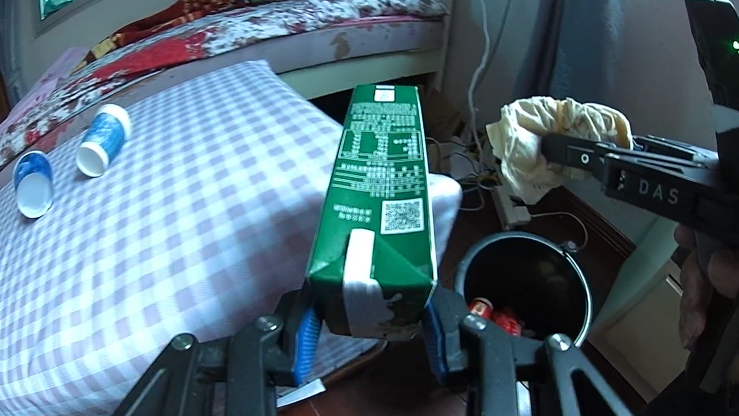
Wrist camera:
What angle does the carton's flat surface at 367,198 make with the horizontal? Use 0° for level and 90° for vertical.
3 degrees
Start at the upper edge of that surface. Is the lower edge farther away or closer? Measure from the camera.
Closer
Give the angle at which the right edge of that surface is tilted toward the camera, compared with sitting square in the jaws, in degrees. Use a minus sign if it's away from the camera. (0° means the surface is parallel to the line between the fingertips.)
3
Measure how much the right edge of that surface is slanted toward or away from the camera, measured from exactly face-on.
3 degrees toward
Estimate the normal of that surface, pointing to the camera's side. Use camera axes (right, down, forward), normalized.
x=-0.03, y=-0.66, z=-0.75
